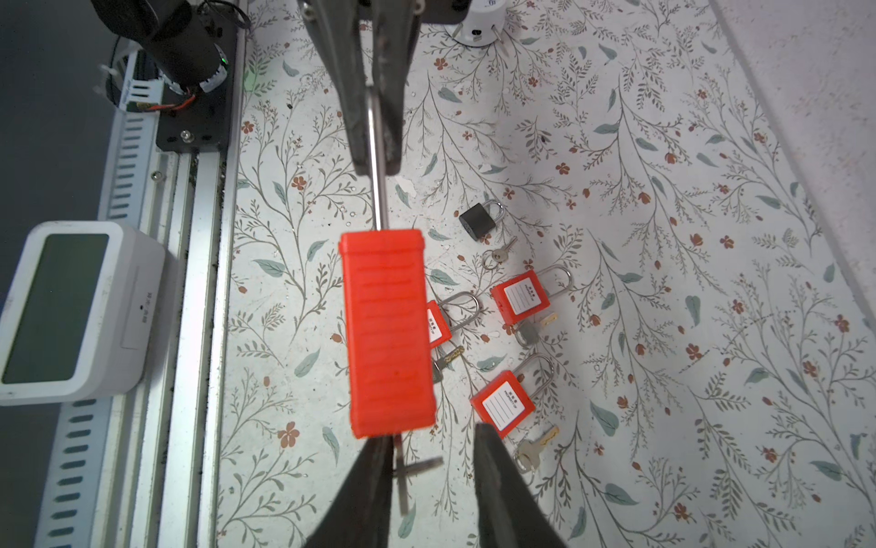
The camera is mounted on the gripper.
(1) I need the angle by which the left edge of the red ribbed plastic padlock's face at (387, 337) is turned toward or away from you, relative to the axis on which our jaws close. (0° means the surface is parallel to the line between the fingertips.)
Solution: 11 deg toward
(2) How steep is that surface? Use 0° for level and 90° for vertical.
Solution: 14 deg
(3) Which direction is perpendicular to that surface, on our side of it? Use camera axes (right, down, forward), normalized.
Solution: (0.21, -0.06, -0.98)
